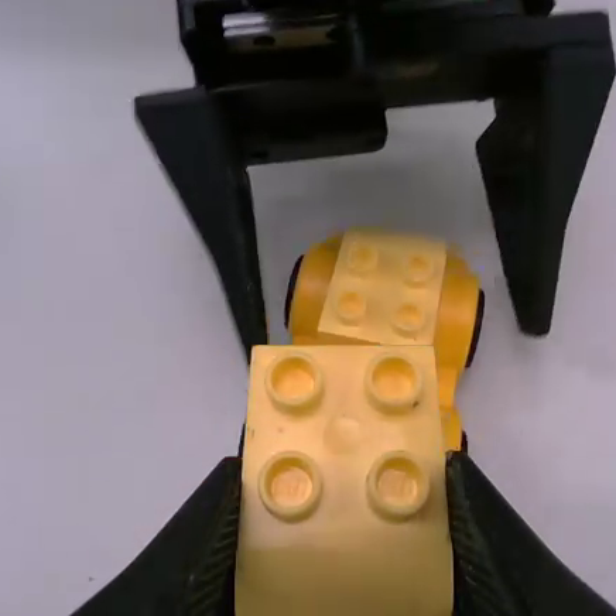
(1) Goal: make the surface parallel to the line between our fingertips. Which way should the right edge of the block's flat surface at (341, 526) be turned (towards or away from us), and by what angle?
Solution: turn it 1 deg towards us
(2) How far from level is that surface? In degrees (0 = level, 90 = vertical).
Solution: 10 deg
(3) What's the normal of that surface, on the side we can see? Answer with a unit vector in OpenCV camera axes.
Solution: x=-0.04, y=-0.34, z=-0.94
